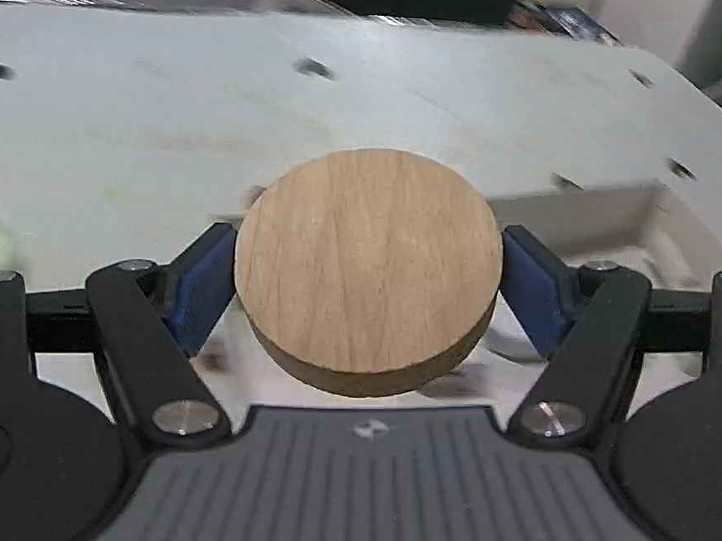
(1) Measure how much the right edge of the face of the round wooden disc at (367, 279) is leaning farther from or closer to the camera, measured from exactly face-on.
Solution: Closer by 2 degrees.
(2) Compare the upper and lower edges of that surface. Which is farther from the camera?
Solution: Upper.
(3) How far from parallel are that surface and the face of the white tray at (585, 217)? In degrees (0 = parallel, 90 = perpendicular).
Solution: 73 degrees.
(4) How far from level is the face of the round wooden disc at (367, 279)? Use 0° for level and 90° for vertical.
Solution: 21 degrees.
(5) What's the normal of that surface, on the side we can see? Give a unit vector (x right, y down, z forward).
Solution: (-0.04, -0.50, -0.87)
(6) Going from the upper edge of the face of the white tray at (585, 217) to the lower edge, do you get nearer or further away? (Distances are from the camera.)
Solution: Further away.
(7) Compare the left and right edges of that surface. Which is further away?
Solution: Right.
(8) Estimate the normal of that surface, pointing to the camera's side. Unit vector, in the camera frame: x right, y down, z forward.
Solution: (0.37, 0.61, -0.70)
